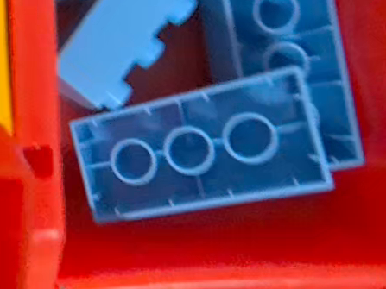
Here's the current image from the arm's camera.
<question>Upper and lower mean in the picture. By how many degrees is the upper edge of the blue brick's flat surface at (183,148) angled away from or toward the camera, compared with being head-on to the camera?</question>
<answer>Toward by 5 deg.</answer>
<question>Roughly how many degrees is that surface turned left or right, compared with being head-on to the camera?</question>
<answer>Right by 2 deg.</answer>
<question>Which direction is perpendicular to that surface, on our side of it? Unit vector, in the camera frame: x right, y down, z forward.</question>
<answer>x=0.04, y=0.08, z=-1.00</answer>
